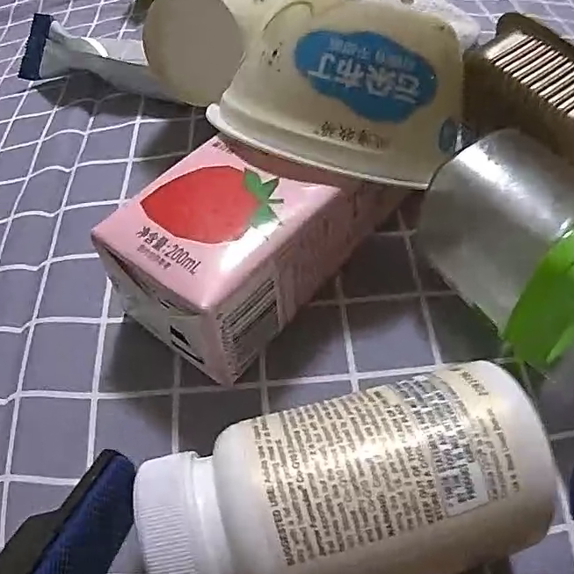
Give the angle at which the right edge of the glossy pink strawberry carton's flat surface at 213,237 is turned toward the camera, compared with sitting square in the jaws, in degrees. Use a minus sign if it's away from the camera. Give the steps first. Normal (right, down, forward): x=-0.02, y=-0.60, z=-0.80
Line between the fingertips: x=1.00, y=0.00, z=-0.10
Result: -3
